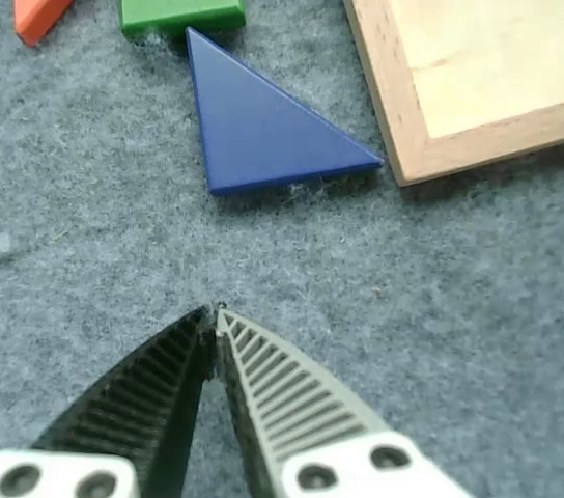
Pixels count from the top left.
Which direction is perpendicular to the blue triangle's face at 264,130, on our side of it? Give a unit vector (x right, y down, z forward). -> [0.00, -0.06, -1.00]
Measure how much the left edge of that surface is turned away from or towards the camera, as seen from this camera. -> 2° away
